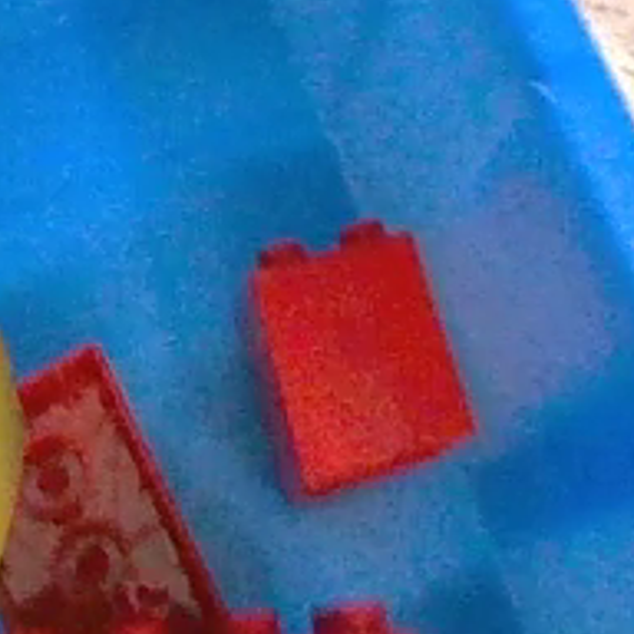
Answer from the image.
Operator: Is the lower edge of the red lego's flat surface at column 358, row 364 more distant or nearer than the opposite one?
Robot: nearer
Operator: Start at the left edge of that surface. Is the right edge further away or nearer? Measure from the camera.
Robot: further away
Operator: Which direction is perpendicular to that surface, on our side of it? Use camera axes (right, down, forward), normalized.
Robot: x=0.11, y=-0.20, z=-0.97
